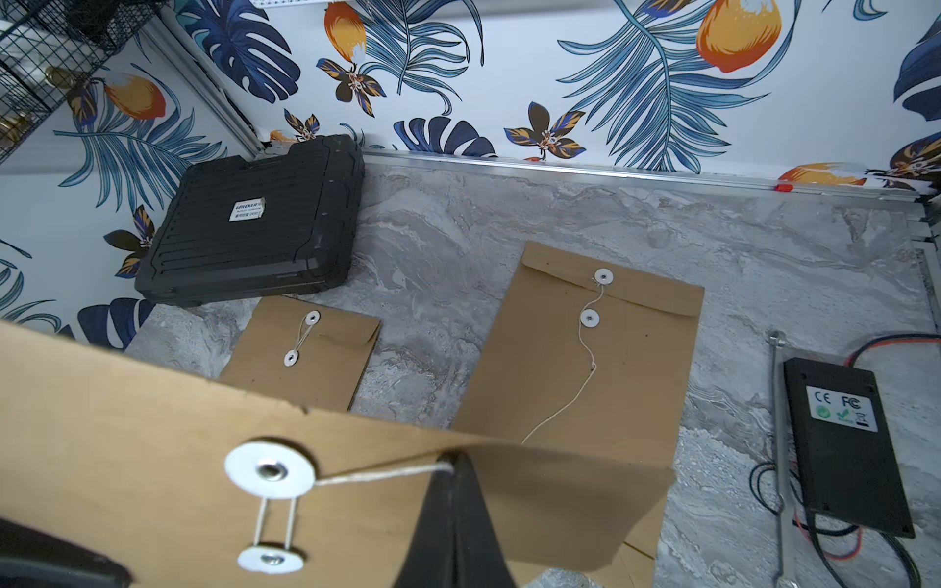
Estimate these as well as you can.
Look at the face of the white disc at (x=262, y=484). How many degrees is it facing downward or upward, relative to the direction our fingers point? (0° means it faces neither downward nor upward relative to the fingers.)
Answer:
3 deg down.
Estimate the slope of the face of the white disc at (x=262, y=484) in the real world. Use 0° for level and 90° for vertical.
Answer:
59 deg.
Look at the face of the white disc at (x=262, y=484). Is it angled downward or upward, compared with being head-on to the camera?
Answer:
Down.
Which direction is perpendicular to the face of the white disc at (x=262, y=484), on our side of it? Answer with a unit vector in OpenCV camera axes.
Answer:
(0.02, 0.51, -0.86)
